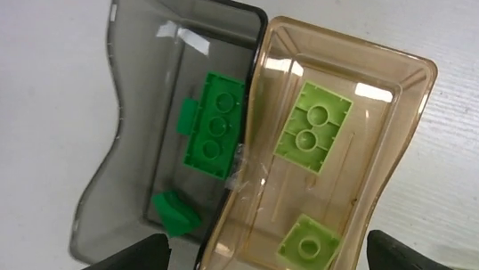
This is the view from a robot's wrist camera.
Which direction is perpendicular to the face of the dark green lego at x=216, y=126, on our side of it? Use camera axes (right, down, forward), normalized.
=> [-0.29, -0.01, -0.96]
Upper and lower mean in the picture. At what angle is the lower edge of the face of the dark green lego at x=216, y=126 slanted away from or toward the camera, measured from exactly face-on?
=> Toward the camera by 2 degrees
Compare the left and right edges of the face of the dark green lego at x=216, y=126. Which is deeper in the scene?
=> The left edge
